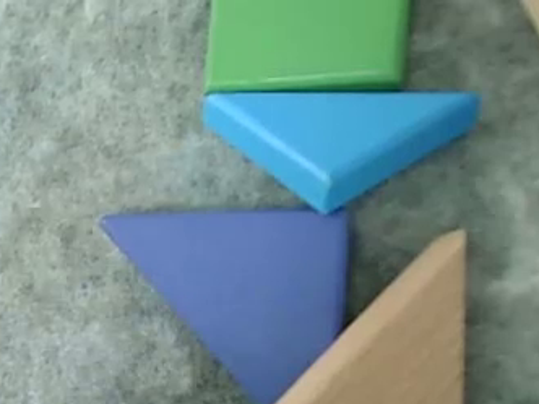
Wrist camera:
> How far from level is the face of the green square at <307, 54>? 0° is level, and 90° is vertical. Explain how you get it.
Normal (right, down, forward): [-0.02, -0.25, -0.97]
Up: [0.02, -0.29, -0.96]
Result: 3 deg
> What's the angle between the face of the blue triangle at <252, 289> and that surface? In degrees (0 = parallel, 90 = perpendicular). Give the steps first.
Normal (right, down, forward): [-0.04, -0.30, -0.95]
Other normal: [-0.02, -0.25, -0.97]
Result: 3 deg
